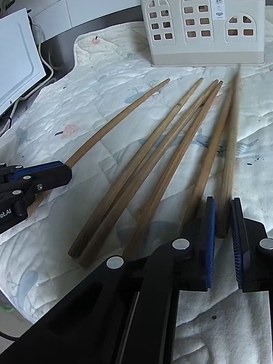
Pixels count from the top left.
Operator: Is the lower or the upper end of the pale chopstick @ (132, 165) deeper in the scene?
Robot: Upper
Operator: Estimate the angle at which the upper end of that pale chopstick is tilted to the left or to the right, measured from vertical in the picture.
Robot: 36 degrees right
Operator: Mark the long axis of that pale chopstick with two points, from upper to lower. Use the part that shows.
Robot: (202, 78) and (72, 257)
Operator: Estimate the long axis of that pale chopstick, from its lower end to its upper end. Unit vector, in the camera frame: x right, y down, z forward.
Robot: x=0.52, y=-0.76, z=0.40
